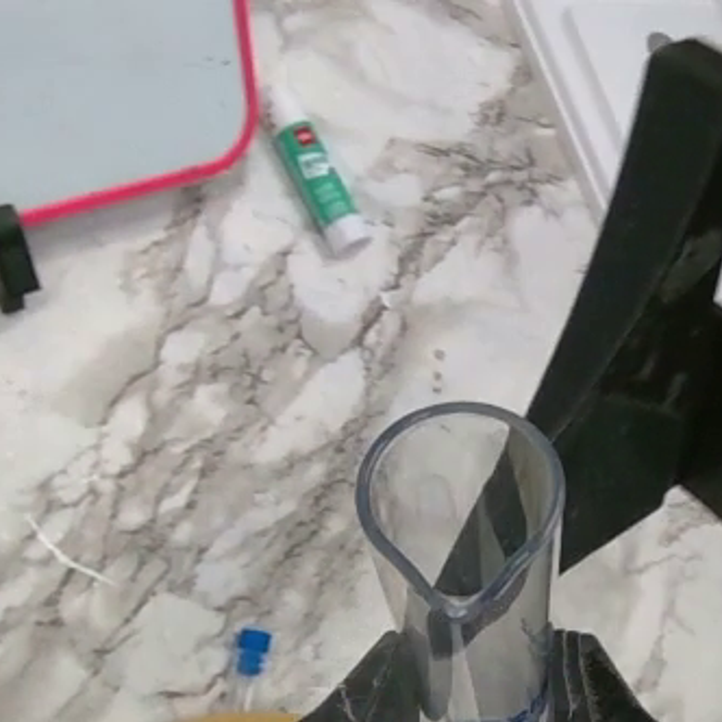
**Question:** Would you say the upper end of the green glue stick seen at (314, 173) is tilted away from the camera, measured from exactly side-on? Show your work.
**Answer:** Ends: upper (272, 88); lower (353, 252)
Axis, lower to upper (right, down, forward): (-0.43, -0.89, 0.13)
Result: yes

